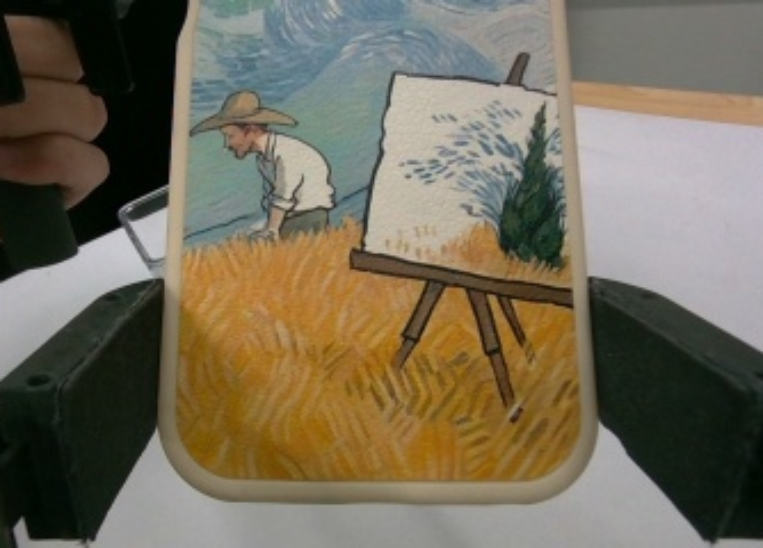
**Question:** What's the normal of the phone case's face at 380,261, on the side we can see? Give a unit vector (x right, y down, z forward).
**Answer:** (0.11, -0.11, -0.99)

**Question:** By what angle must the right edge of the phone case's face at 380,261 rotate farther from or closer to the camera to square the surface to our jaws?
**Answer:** 0 degrees.

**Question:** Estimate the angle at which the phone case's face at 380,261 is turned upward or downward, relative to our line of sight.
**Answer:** 8 degrees up.

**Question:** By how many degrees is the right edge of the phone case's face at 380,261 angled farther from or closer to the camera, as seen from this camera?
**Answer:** 6 degrees farther.

